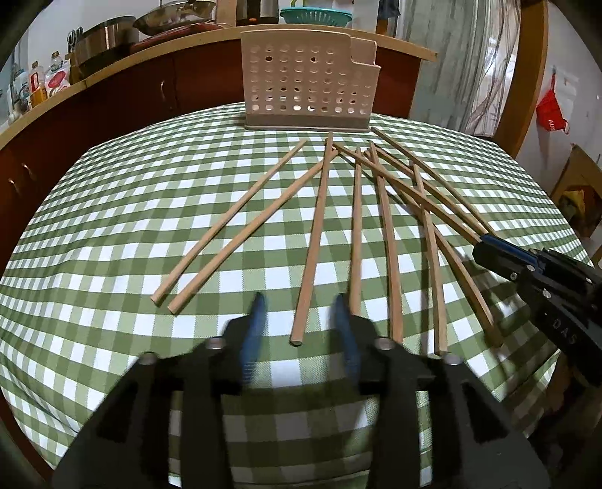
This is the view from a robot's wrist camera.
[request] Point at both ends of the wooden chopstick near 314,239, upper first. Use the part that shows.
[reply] 331,131 and 295,346
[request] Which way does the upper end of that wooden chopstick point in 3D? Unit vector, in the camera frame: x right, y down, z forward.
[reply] (0.16, -0.75, 0.64)
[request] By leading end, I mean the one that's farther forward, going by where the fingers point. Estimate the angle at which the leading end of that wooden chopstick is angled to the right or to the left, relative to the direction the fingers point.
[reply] to the right by 12°
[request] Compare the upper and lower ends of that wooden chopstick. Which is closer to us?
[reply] the lower end
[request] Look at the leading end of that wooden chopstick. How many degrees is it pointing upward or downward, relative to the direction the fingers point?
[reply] upward by 34°
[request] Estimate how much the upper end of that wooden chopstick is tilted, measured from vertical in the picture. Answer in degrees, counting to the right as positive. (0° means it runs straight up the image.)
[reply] 9
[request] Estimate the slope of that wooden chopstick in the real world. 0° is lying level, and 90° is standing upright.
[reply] 1°
